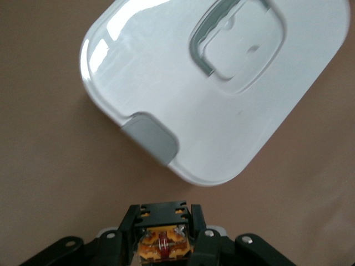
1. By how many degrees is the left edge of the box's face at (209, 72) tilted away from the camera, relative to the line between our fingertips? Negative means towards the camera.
-17
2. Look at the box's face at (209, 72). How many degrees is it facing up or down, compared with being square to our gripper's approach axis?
down by 1°
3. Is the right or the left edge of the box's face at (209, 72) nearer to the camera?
the left edge
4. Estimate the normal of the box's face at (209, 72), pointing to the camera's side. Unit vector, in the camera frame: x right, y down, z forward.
[0.28, 0.08, -0.96]
